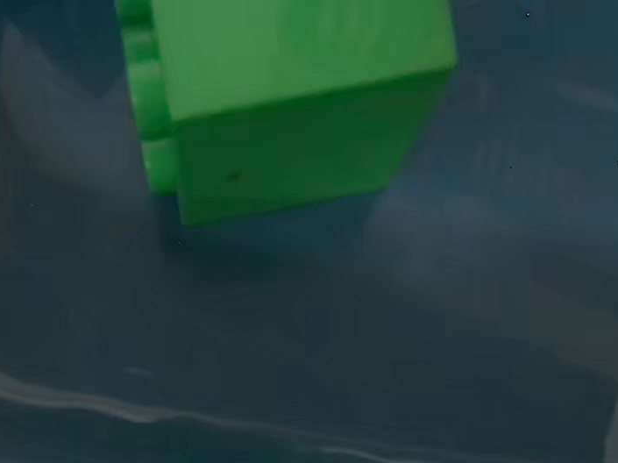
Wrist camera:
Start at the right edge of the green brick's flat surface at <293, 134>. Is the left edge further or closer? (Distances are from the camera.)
closer
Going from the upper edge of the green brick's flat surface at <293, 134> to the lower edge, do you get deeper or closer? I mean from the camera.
deeper
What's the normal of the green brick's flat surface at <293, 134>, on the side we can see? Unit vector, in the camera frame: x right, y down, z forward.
(0.22, 0.91, -0.36)
